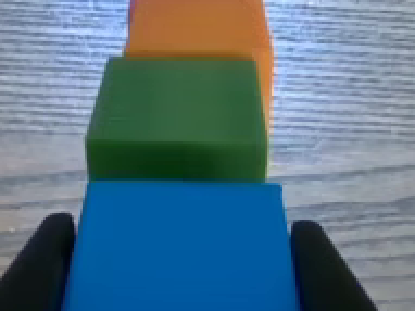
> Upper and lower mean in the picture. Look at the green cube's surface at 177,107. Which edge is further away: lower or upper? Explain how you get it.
Normal (right, down, forward): x=0.00, y=-0.76, z=-0.65
Result: The upper edge
